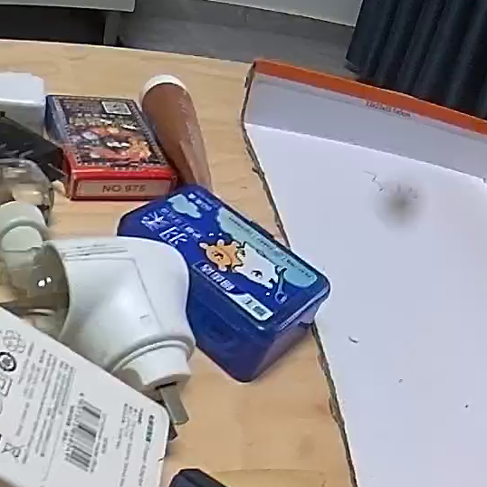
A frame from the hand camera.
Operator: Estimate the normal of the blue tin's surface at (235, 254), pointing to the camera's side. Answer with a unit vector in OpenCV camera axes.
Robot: x=0.27, y=-0.76, z=-0.59
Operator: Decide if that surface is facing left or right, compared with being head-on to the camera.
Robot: right
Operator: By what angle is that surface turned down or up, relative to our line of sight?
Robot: 51 deg up
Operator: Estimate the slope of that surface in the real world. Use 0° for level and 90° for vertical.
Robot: 1 deg
